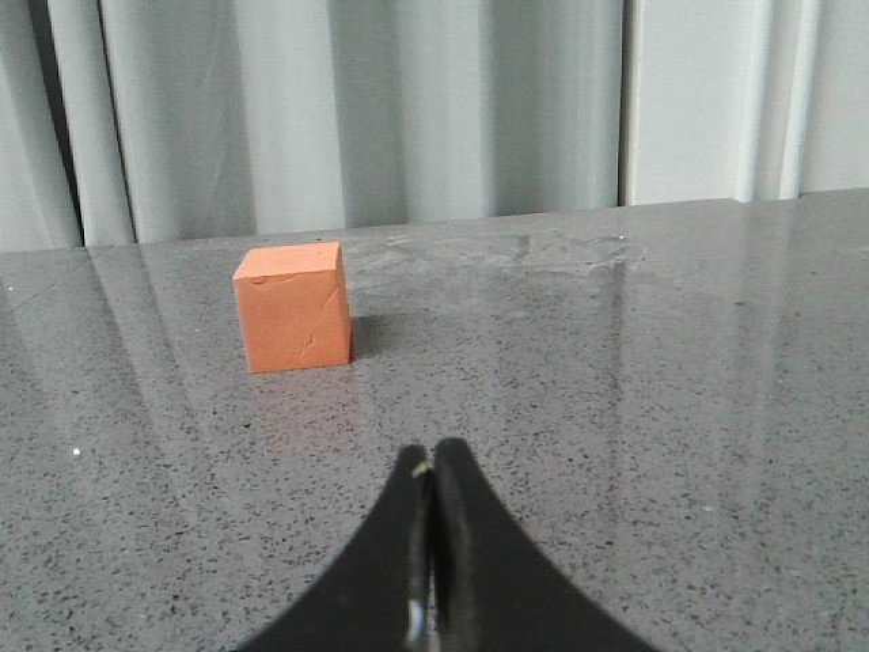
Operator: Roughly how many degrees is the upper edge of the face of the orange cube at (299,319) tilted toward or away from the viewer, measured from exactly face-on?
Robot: toward the viewer by 21 degrees
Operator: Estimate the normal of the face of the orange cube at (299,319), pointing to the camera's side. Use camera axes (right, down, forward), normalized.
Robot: (0.12, 0.37, -0.92)
